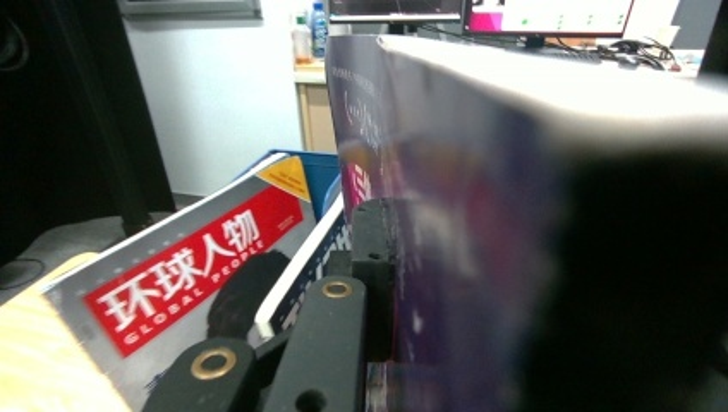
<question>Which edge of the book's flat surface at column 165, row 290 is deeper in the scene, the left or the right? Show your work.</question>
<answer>Normal (right, down, forward): x=0.79, y=0.00, z=-0.61
Result: Right</answer>
